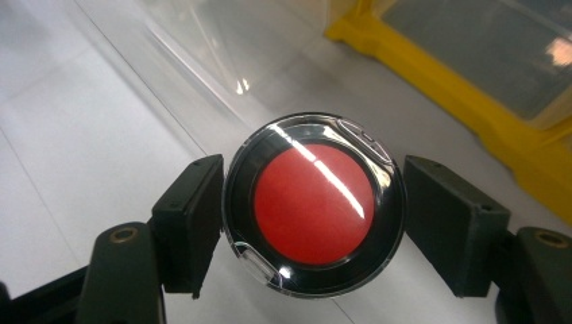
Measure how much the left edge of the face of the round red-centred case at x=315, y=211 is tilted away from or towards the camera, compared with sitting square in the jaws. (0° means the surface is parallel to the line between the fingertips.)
away by 3 degrees
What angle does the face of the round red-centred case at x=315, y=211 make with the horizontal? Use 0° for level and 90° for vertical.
9 degrees
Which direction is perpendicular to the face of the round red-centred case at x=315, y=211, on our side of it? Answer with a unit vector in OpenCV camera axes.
x=-0.04, y=-0.20, z=-0.98
